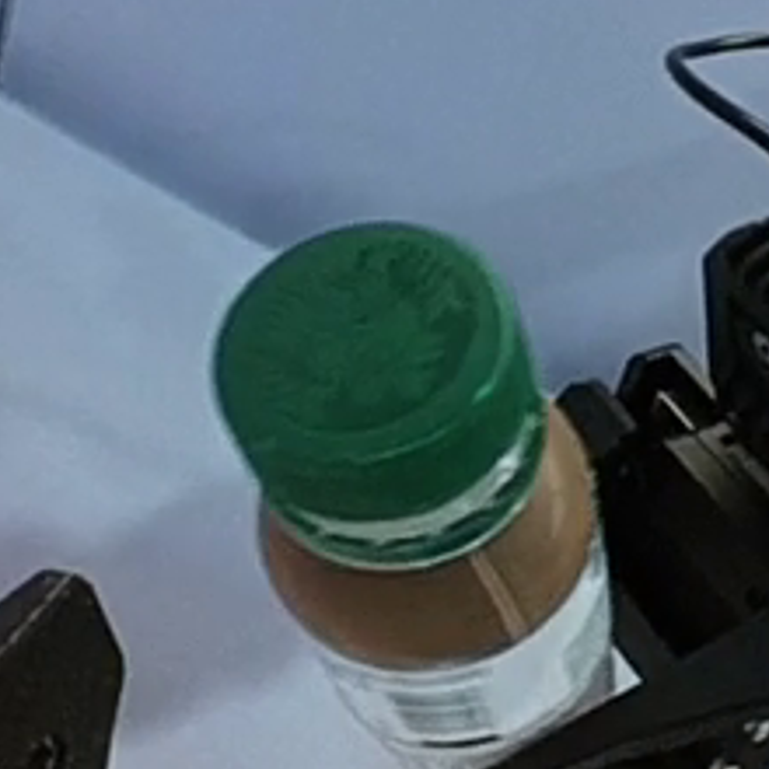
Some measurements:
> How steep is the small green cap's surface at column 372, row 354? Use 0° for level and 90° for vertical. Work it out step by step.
Normal (right, down, forward): (-0.29, -0.44, -0.85)
Up: (0.30, -0.69, -0.66)
Result: 39°
